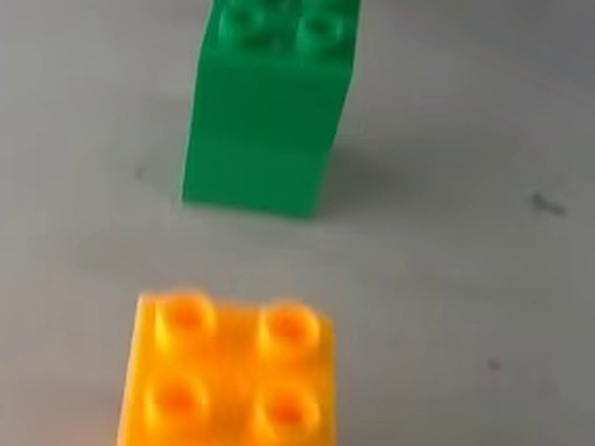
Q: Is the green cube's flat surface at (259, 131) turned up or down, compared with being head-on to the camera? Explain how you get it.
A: Normal (right, down, forward): x=-0.01, y=0.53, z=-0.85
Result: down
